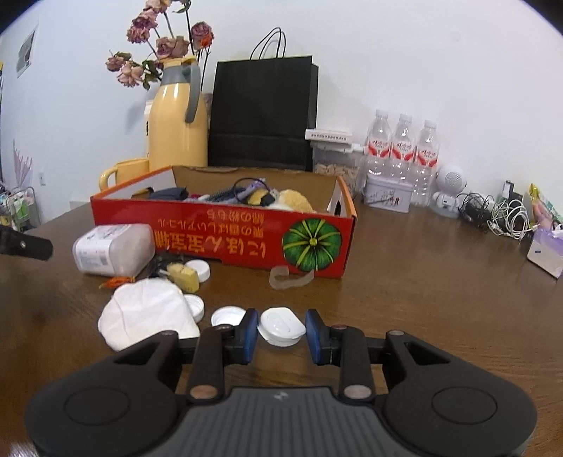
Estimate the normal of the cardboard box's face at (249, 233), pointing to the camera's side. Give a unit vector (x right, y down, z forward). [-0.14, 0.41, -0.90]
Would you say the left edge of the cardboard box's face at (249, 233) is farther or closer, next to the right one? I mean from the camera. farther
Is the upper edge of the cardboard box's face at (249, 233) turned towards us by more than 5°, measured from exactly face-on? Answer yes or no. yes
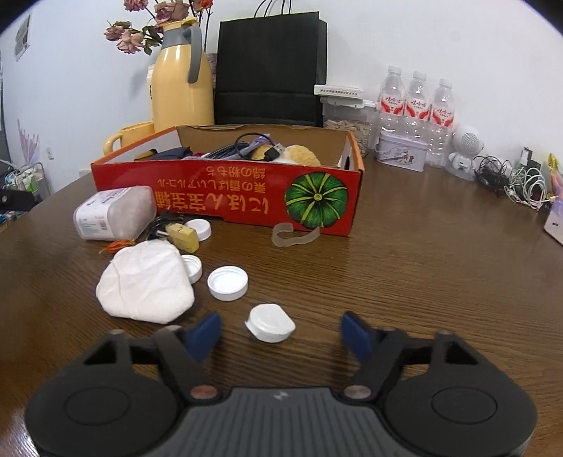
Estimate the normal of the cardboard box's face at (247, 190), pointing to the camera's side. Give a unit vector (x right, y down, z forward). [-0.19, 0.54, -0.82]
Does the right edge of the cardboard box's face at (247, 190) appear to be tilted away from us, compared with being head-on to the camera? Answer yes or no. no
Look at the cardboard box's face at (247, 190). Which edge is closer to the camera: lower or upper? upper
